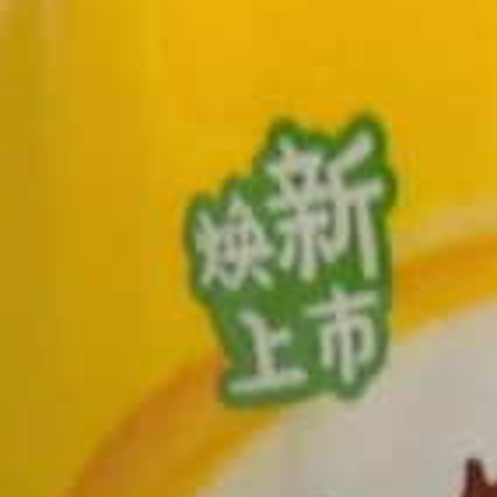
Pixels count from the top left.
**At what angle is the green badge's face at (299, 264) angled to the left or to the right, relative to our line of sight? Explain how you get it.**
Normal (right, down, forward): (-0.29, -0.04, -0.96)
Result: 15° left

